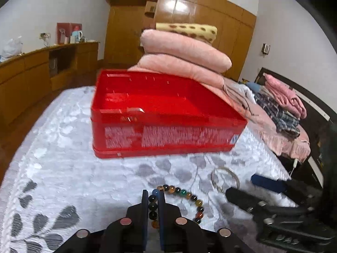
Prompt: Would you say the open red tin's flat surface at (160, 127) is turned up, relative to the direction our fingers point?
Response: no

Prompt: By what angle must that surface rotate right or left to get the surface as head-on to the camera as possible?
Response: turn it 20° left

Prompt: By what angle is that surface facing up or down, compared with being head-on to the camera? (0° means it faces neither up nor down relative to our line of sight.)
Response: 36° down

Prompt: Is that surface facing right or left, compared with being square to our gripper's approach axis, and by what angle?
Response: 17° right

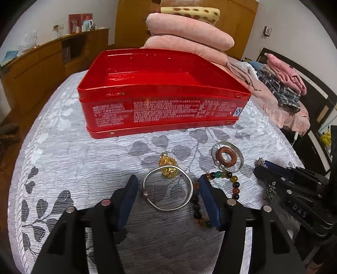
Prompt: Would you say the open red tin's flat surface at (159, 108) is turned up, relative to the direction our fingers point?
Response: no

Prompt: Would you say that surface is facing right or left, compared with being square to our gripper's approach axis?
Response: right

